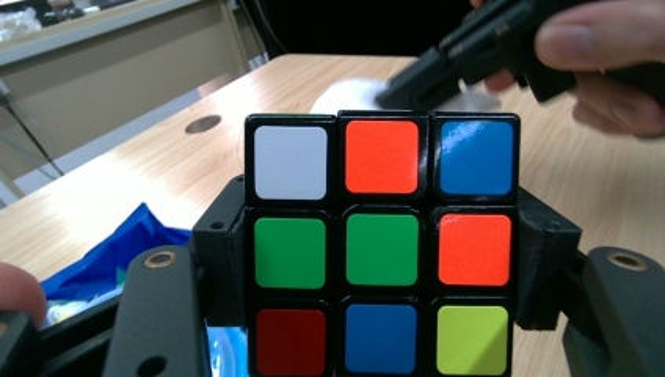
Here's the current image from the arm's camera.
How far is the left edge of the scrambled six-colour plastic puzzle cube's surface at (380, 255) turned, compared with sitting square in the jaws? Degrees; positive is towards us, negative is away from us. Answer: -3
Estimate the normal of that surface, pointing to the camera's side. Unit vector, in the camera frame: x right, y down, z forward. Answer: x=-0.05, y=0.07, z=-1.00
